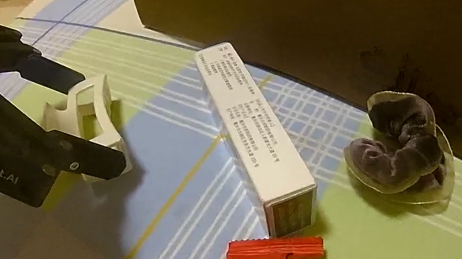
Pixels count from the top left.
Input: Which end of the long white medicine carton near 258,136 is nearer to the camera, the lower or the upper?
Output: Lower.
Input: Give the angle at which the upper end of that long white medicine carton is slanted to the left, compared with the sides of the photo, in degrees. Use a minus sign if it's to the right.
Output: 29
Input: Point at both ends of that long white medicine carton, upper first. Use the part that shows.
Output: 208,46 and 307,227
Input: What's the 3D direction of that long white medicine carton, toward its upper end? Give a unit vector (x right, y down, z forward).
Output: x=-0.33, y=-0.67, z=0.66
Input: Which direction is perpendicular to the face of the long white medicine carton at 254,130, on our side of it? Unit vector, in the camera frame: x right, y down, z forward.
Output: x=-0.14, y=-0.67, z=-0.72
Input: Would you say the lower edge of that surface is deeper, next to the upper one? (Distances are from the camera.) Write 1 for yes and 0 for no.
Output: 0
